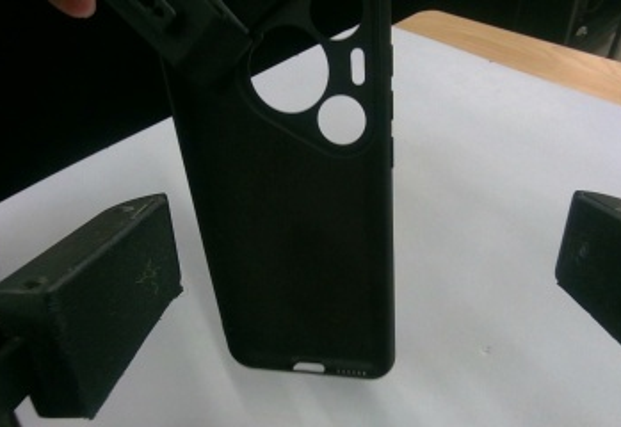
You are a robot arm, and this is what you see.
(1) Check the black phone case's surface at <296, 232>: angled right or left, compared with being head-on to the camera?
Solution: left
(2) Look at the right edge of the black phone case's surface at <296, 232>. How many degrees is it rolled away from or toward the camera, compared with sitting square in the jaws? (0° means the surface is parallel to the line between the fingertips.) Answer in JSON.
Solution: {"direction": "toward", "degrees": 9}
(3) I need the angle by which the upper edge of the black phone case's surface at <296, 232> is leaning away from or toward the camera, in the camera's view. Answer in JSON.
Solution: {"direction": "toward", "degrees": 27}
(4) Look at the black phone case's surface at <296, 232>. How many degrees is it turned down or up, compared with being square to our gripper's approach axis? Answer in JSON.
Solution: {"direction": "down", "degrees": 6}
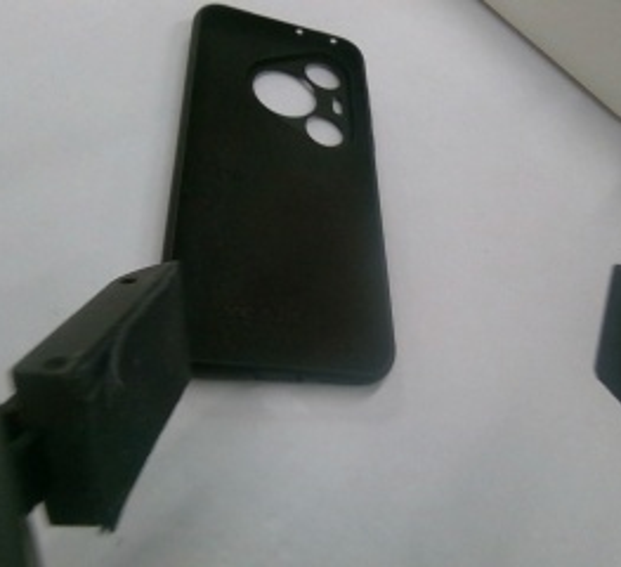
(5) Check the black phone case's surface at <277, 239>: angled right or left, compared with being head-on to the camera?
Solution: right
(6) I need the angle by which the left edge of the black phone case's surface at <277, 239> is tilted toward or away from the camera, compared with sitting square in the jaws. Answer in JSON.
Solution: {"direction": "toward", "degrees": 19}
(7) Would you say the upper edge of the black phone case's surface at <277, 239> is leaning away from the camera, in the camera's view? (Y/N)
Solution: Y
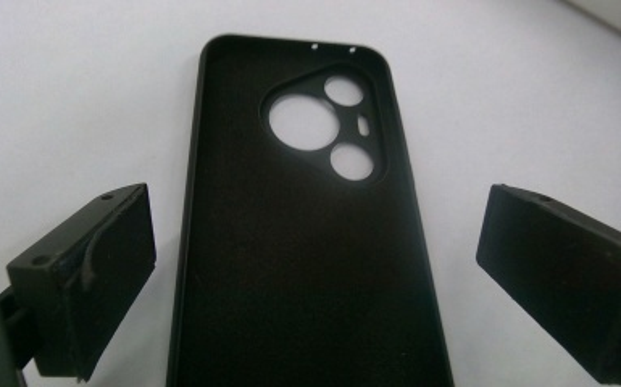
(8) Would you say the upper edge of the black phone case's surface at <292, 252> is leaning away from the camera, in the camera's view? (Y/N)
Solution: Y
